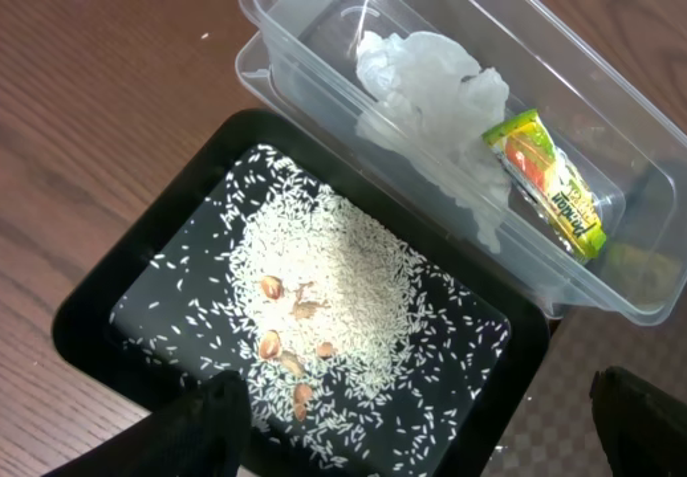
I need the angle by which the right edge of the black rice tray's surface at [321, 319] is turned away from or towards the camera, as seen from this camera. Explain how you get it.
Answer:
Normal (right, down, forward): x=0.11, y=-0.13, z=-0.98
Result: away by 4 degrees
